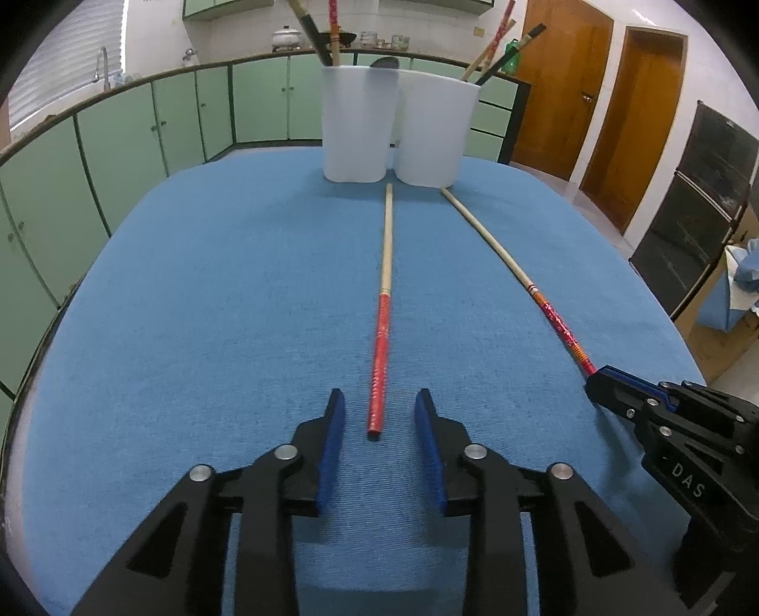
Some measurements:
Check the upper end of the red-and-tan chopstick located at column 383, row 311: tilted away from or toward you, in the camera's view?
Away from me.
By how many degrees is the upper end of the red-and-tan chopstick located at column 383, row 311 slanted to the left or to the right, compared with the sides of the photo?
To the right by 4 degrees.
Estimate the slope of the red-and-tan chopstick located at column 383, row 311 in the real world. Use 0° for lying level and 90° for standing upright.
1 degree.
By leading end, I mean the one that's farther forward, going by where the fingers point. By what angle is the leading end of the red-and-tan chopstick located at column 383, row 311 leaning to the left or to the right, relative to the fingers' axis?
To the right by 4 degrees.
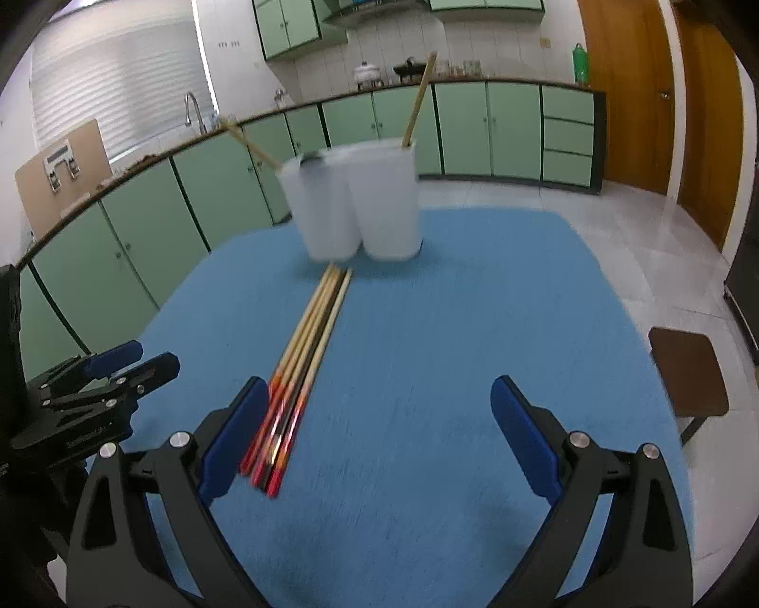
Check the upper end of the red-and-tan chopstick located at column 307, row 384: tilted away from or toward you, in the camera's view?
Away from me.
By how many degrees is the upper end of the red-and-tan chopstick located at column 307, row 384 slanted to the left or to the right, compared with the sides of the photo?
To the right by 20 degrees.
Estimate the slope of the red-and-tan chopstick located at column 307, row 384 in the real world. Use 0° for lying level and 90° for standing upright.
0 degrees.
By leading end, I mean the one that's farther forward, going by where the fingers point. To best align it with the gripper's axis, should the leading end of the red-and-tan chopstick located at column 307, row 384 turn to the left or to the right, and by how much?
Turn it to the left by 10 degrees.
